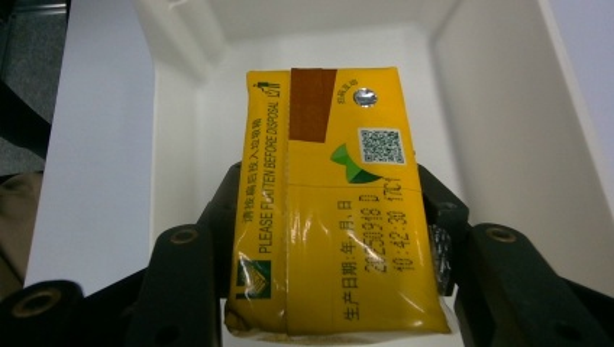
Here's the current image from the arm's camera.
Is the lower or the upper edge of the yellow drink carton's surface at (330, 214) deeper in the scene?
upper

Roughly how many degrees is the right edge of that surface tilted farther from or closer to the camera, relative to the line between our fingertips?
2° closer

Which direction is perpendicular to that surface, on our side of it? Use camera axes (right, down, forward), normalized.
x=-0.02, y=-0.39, z=-0.92

